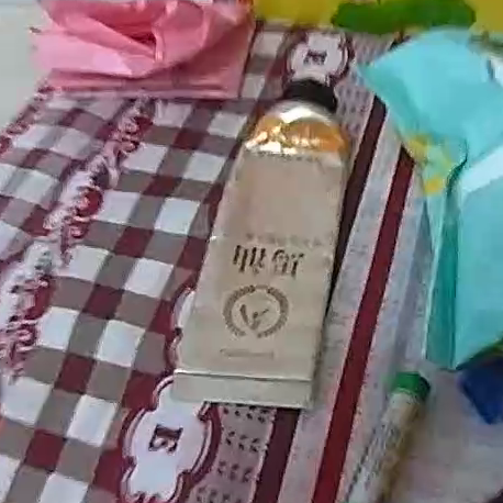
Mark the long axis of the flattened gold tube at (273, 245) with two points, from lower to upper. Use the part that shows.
(240, 411) and (313, 81)
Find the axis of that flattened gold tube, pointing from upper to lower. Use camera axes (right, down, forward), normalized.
(-0.19, 0.85, -0.49)
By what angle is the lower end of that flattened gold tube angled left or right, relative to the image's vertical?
12 degrees left.
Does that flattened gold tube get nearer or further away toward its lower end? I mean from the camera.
Nearer.
